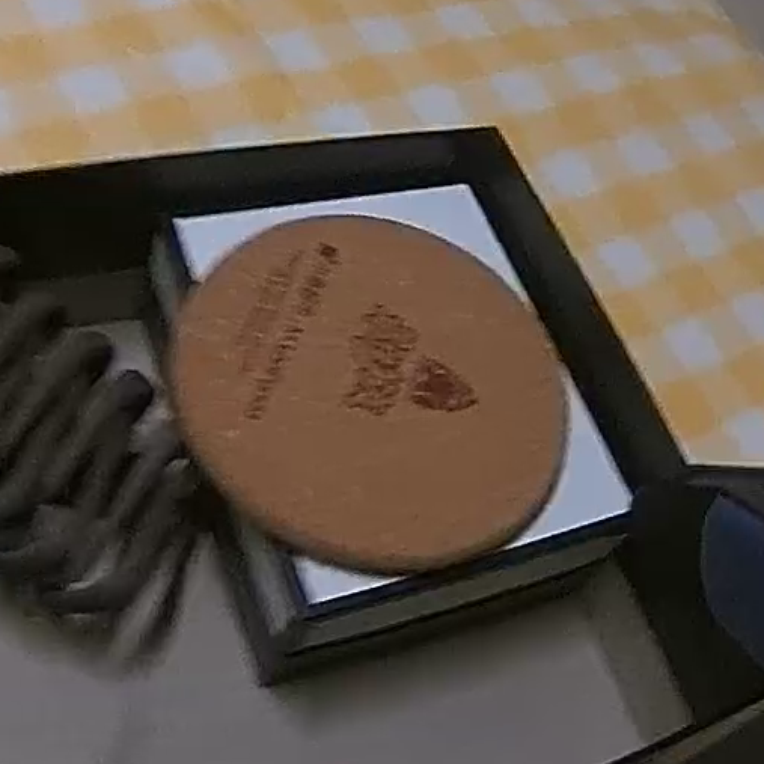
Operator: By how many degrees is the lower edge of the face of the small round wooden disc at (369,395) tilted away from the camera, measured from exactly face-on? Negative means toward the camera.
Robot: -31
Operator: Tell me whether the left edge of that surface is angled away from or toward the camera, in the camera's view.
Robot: Toward the camera.
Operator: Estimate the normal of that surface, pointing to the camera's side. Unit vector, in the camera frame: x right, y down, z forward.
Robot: x=0.27, y=-0.50, z=-0.82
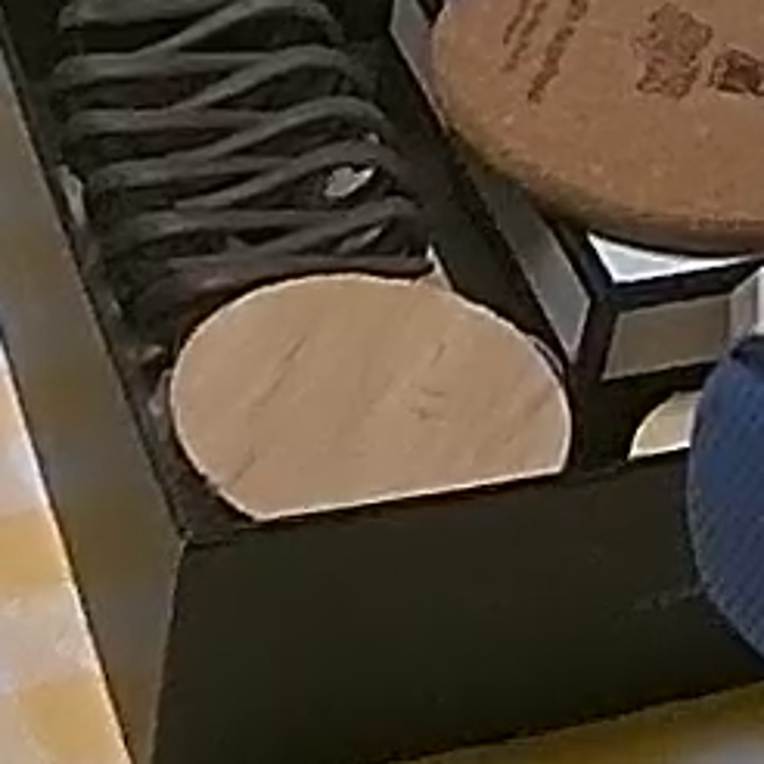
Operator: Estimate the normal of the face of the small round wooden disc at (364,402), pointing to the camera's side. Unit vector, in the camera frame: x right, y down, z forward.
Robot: x=0.14, y=-0.72, z=-0.68
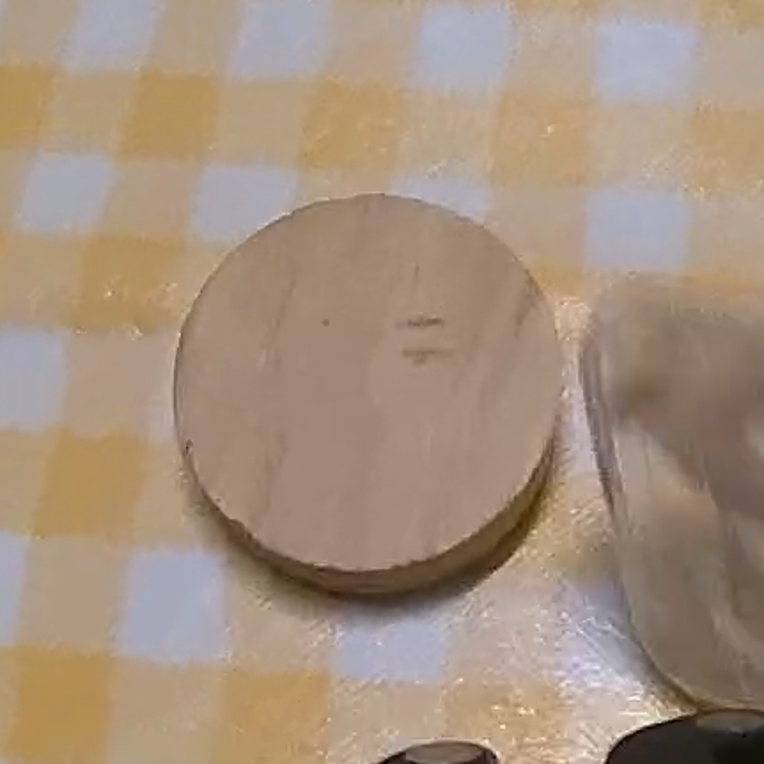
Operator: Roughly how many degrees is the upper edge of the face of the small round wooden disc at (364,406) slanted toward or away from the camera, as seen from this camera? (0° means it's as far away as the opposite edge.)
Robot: Away from the camera by 22°.
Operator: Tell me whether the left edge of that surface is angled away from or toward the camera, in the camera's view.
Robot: Away from the camera.
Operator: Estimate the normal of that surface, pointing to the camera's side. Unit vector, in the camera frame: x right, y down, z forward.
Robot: x=-0.12, y=-0.39, z=-0.91
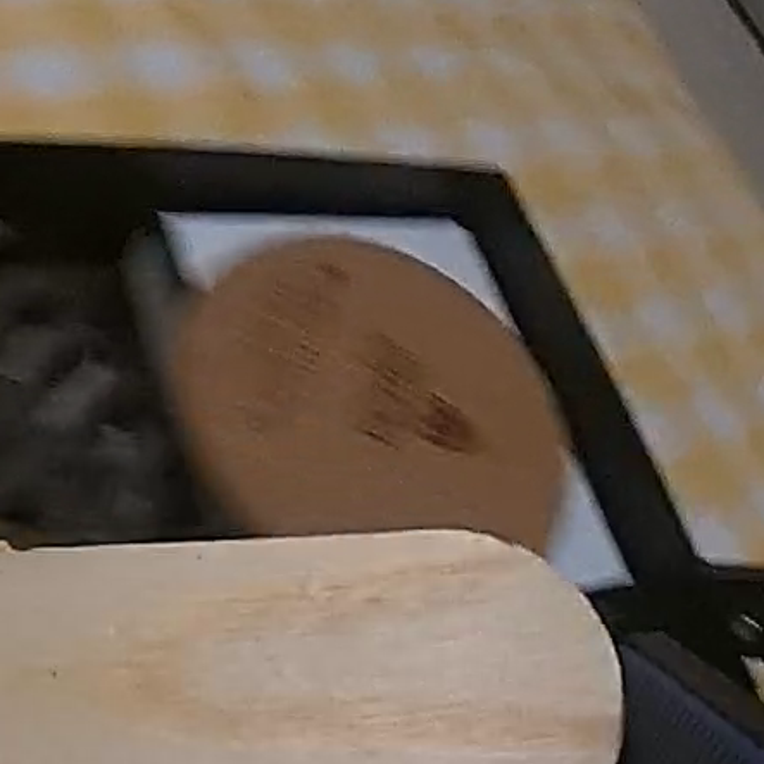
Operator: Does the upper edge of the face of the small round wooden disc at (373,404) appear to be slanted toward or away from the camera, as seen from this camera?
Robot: Away from the camera.
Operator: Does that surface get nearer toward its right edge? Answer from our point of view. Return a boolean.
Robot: False
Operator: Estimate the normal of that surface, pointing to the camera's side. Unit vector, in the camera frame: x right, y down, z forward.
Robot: x=0.45, y=-0.54, z=-0.71
